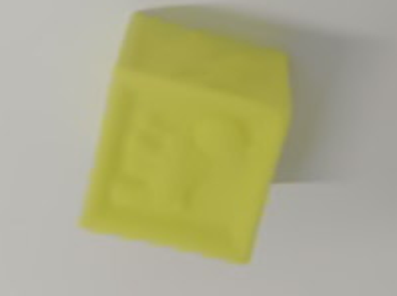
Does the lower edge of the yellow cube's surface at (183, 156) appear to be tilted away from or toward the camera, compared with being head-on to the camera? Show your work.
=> Normal (right, down, forward): x=0.05, y=0.32, z=-0.95
Result: away
